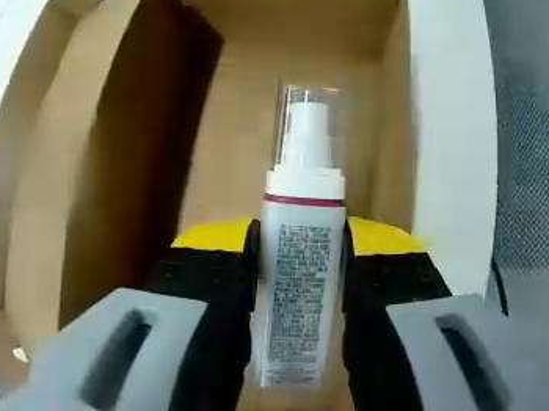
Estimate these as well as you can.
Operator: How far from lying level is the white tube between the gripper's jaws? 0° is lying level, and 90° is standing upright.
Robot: 3°.
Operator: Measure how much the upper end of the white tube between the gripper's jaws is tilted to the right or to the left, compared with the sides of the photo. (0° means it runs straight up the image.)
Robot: Right by 4°.
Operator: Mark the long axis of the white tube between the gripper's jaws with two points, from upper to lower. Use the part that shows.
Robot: (310, 89) and (288, 389)
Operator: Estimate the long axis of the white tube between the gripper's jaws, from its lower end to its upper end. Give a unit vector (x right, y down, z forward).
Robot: x=0.08, y=-1.00, z=-0.03
